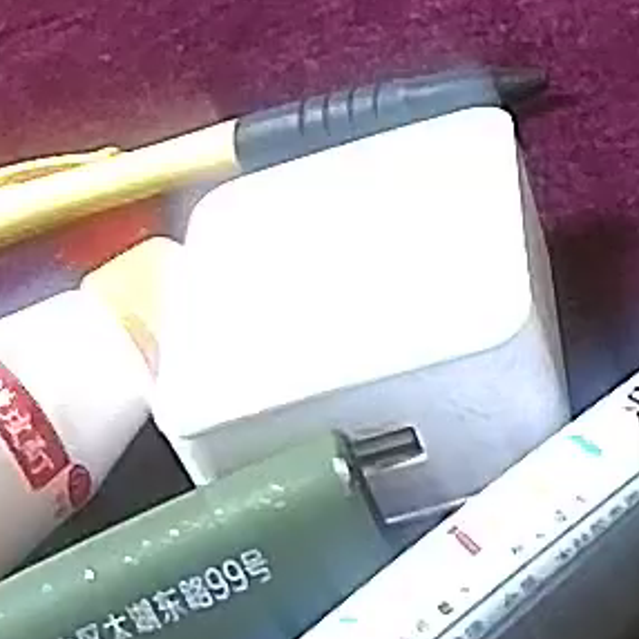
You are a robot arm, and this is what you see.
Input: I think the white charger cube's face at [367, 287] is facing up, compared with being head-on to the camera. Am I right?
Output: Yes.
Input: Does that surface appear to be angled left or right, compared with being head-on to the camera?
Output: Left.
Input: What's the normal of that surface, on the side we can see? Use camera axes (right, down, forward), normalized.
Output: x=-0.36, y=-0.74, z=-0.57
